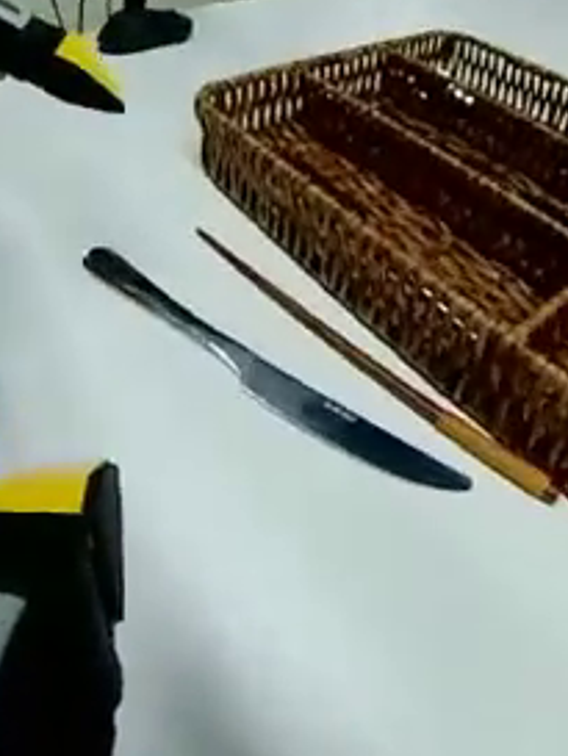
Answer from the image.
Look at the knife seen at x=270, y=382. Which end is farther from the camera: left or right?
The left end.

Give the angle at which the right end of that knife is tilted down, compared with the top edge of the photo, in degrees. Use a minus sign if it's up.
34

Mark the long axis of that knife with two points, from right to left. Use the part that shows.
x=462, y=497 and x=89, y=249

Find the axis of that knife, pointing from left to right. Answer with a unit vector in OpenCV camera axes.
x=0.77, y=0.50, z=-0.39

